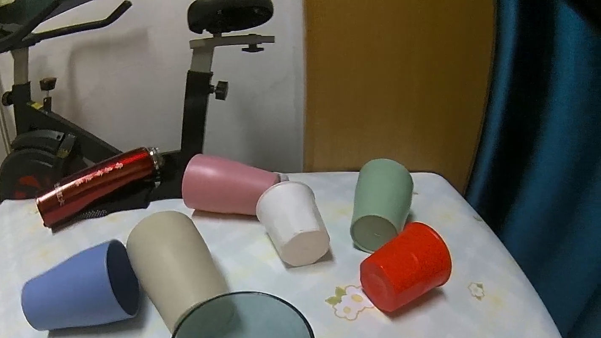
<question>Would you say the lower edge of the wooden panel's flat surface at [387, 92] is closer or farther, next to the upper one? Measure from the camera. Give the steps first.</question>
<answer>Normal (right, down, forward): (0.04, 0.39, -0.92)
Result: farther</answer>
